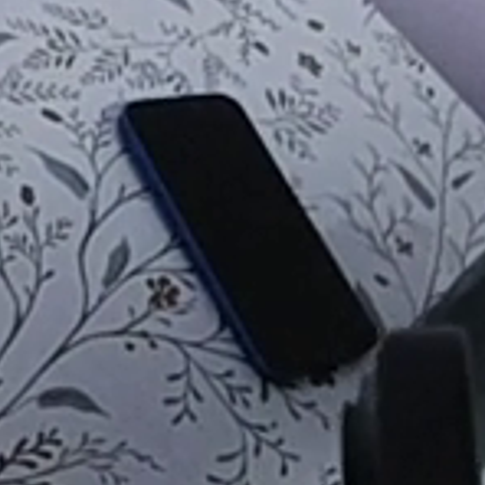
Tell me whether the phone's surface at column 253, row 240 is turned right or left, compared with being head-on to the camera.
Right.
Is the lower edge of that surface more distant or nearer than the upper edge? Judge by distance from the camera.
Nearer.
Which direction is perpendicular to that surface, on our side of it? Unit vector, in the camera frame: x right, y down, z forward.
(0.48, -0.58, -0.66)
